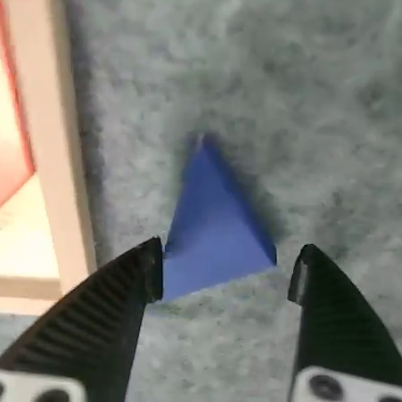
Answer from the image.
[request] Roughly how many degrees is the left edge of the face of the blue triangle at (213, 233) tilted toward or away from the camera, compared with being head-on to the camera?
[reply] away by 7°
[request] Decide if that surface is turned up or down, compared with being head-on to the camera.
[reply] down
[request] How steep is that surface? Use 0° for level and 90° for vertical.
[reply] 4°
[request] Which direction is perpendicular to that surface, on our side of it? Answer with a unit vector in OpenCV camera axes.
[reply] (-0.11, 0.61, -0.78)
